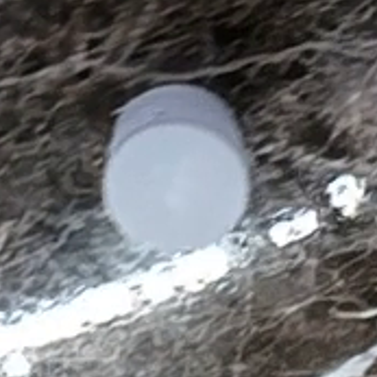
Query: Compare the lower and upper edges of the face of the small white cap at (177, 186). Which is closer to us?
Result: upper
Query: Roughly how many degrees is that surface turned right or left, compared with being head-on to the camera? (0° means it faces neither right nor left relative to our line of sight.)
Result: 0 degrees
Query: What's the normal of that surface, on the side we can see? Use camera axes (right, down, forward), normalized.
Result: x=0.01, y=0.38, z=-0.92
